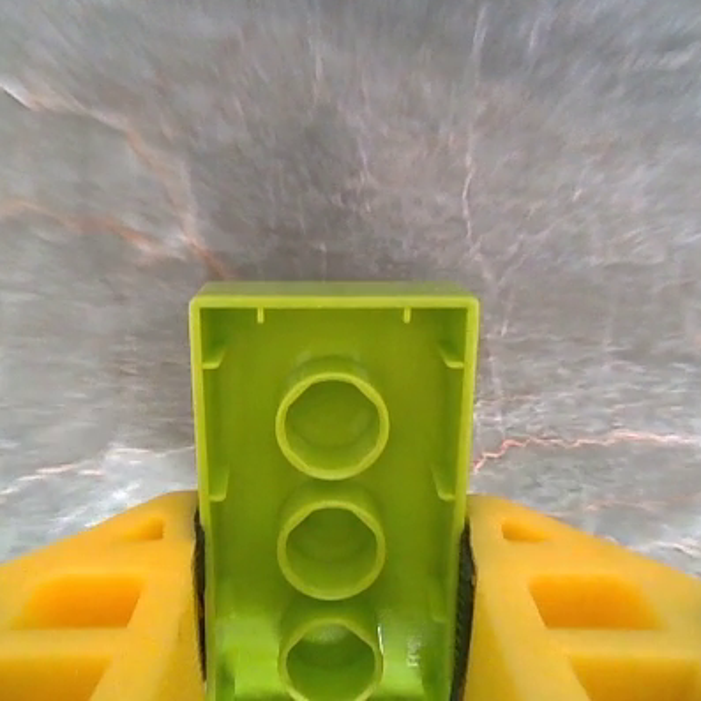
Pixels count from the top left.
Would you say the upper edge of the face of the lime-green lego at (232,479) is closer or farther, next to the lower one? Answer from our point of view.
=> Closer.
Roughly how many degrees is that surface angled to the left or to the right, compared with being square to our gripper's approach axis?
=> Right by 2 deg.
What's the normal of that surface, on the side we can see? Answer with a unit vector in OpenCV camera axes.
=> [0.04, 0.22, -0.98]
